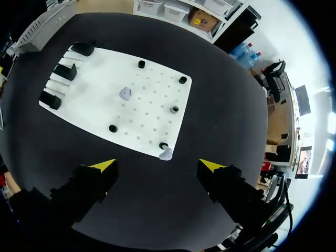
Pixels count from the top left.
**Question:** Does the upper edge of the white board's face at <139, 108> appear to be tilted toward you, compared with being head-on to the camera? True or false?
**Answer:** false

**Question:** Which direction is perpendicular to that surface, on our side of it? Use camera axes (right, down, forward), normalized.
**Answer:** (0.28, -0.09, -0.96)

